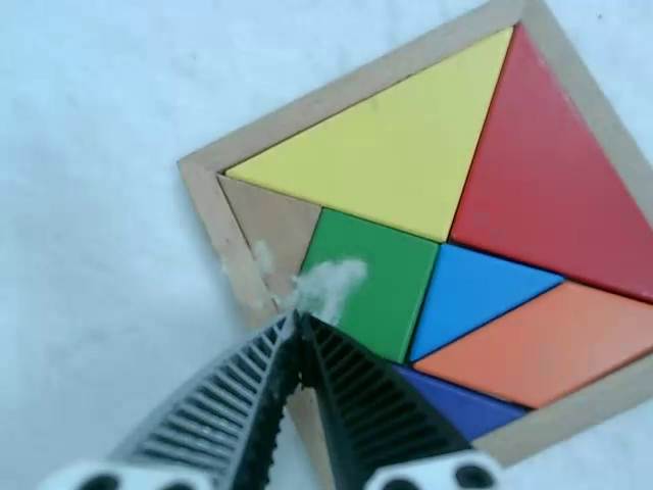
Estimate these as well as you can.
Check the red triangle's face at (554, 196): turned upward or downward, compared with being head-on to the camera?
upward

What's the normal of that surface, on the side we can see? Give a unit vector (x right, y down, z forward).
x=-0.12, y=-0.18, z=-0.98

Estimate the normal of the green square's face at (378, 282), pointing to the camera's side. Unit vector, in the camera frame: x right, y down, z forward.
x=-0.16, y=-0.14, z=-0.98

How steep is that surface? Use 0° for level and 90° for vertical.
1°

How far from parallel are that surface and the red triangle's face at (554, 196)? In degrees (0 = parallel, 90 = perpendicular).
4°

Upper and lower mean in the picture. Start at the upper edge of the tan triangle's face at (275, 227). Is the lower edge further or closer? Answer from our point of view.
closer

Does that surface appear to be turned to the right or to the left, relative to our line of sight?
to the left

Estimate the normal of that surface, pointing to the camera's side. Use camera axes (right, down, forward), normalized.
x=-0.12, y=-0.13, z=-0.98

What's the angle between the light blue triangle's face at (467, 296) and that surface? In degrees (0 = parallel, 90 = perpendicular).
0°

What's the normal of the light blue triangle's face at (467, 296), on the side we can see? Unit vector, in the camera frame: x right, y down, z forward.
x=-0.11, y=-0.13, z=-0.98

